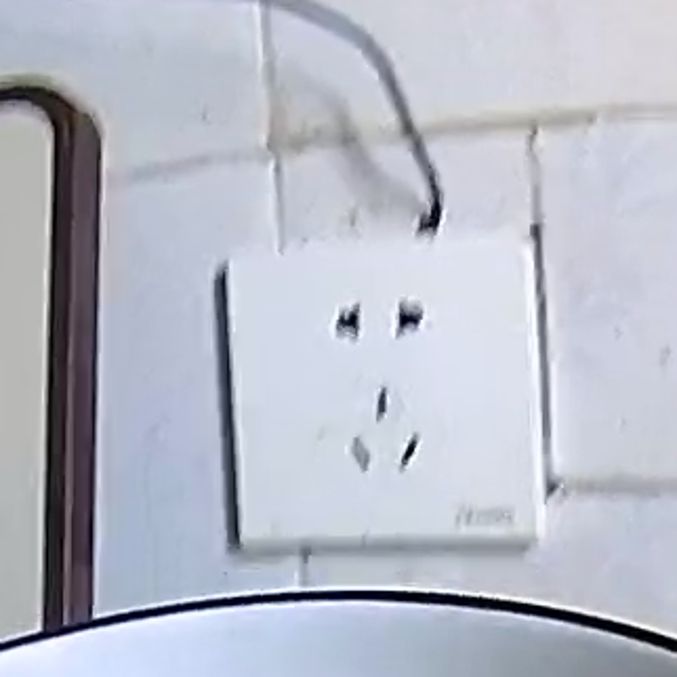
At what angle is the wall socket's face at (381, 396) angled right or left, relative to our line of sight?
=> left by 19°
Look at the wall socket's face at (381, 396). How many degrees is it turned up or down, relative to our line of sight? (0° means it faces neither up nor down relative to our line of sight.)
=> up by 8°
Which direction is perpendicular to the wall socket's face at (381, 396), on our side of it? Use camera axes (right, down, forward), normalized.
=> x=-0.34, y=-0.17, z=-0.92
